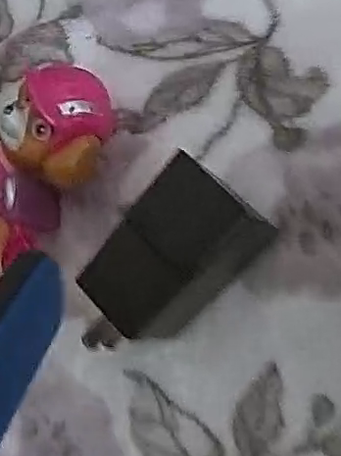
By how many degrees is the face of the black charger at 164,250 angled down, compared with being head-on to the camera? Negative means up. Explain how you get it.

Normal (right, down, forward): (-0.38, -0.12, -0.92)
Result: -6

